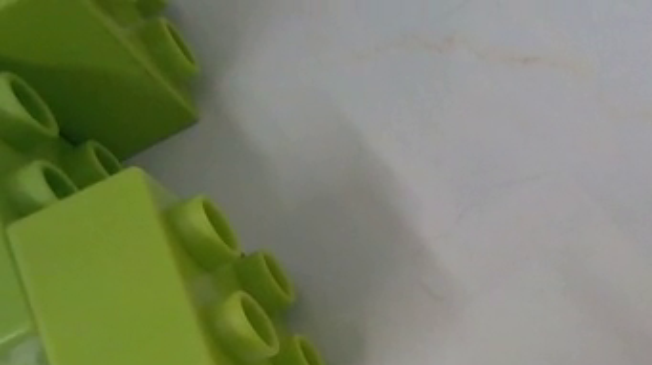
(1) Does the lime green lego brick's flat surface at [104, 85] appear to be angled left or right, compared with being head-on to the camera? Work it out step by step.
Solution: Normal (right, down, forward): (0.33, 0.71, -0.63)
Result: Right.
